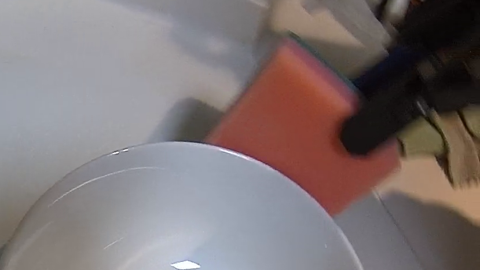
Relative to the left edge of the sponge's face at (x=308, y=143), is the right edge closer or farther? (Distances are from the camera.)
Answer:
Closer
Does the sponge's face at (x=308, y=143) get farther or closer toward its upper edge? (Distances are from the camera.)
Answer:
Closer
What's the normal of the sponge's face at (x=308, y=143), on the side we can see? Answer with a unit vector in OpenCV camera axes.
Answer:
(-0.30, 0.44, -0.85)
